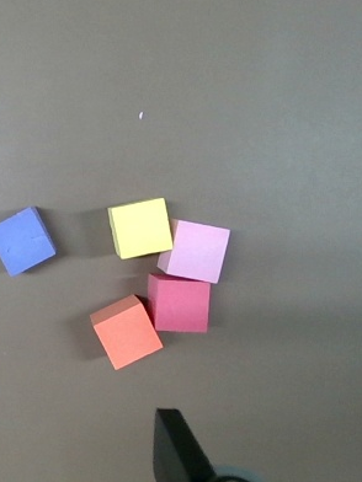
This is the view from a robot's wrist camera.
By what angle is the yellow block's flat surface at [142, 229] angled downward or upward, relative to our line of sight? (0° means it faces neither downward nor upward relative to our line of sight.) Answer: Downward by 3°.
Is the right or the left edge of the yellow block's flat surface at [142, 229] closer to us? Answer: The left edge.
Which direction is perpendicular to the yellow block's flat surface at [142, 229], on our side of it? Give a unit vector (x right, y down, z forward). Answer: x=0.23, y=0.08, z=-0.97
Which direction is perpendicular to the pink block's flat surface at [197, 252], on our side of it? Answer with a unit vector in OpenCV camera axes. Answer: x=0.24, y=0.08, z=-0.97
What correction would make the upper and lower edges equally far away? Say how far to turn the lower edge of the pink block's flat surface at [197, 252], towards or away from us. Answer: Turn it towards us by 6°.
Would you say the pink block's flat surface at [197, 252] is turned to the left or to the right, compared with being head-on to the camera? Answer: To the right.
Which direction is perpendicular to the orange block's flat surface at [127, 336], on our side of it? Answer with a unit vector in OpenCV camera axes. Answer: x=0.24, y=0.07, z=-0.97
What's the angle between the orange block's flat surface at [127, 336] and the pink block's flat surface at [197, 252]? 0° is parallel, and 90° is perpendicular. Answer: 0°.
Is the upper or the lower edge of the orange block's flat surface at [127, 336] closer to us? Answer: The upper edge.
